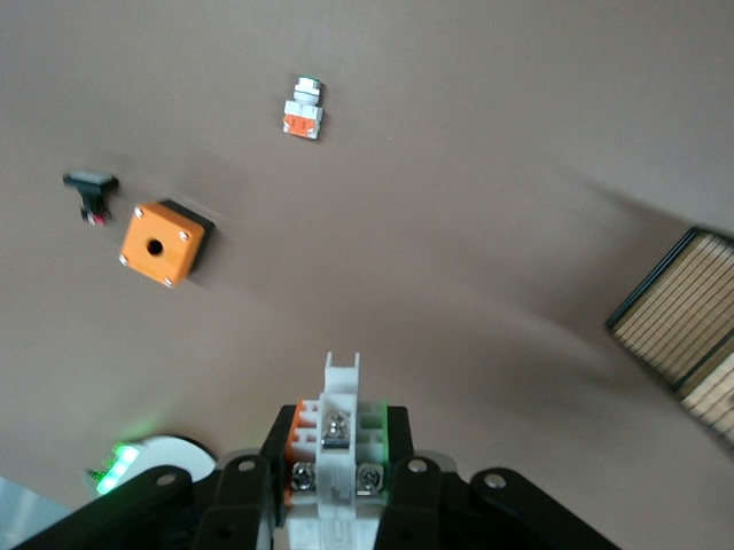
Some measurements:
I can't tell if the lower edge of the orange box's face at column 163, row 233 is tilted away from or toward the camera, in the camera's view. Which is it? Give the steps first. Normal (right, down, forward): [-0.10, 0.29, -0.95]
Result: away
